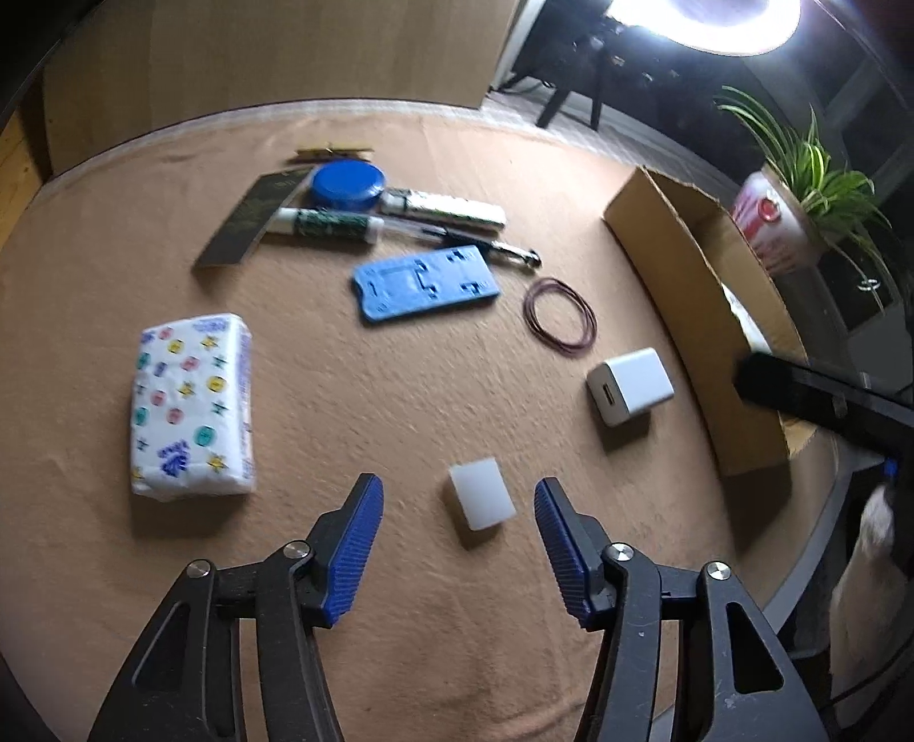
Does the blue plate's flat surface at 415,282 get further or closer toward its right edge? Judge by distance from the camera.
further

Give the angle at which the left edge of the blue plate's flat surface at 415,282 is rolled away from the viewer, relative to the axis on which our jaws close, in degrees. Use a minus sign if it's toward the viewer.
-13

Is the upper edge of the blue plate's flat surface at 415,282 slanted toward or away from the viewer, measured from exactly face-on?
away

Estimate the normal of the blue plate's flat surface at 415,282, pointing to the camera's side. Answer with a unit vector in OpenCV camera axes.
(0.22, -0.39, -0.89)

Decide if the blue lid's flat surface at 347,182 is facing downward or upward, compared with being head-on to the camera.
up

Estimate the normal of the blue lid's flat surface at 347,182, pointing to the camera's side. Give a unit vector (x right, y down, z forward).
(0.30, -0.40, -0.87)

